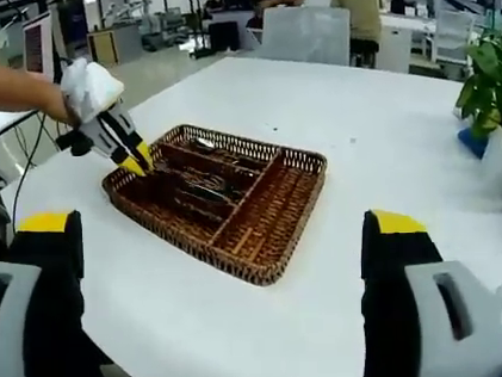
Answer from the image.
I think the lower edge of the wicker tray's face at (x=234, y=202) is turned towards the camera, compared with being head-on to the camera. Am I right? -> yes
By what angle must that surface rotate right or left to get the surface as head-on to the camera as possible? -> turn it 6° right
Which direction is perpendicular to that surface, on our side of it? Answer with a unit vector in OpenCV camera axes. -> x=-0.05, y=-0.72, z=-0.69
